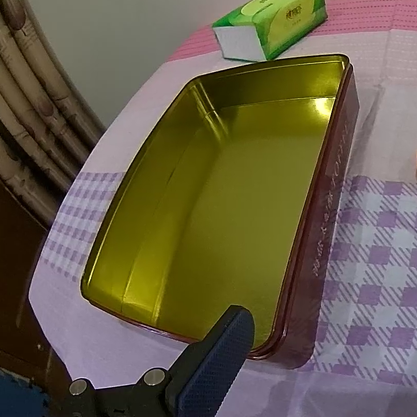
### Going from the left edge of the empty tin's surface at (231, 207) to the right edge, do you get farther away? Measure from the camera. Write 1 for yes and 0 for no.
0

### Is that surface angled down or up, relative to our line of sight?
up

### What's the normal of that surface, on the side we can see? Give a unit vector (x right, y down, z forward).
(-0.51, -0.53, -0.67)

